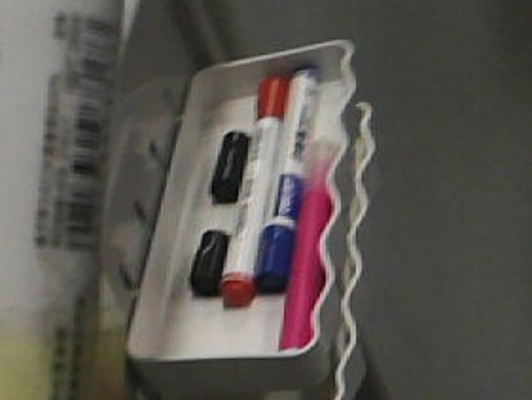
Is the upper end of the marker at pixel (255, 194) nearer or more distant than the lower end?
more distant
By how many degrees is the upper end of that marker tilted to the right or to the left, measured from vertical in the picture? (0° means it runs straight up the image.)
right by 11 degrees
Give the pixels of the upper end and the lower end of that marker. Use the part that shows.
(277, 76) and (234, 307)
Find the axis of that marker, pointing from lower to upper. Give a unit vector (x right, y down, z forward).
x=0.11, y=-0.74, z=0.67
